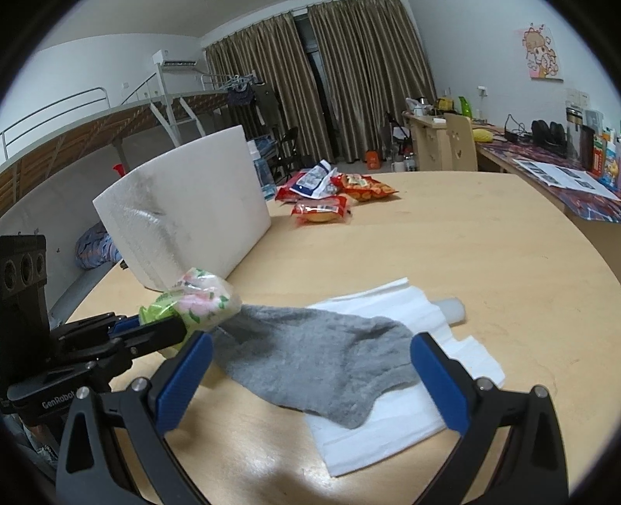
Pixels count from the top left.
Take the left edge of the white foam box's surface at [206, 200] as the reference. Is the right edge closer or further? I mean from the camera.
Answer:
further
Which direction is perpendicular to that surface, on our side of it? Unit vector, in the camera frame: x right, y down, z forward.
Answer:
(0.91, 0.03, -0.41)
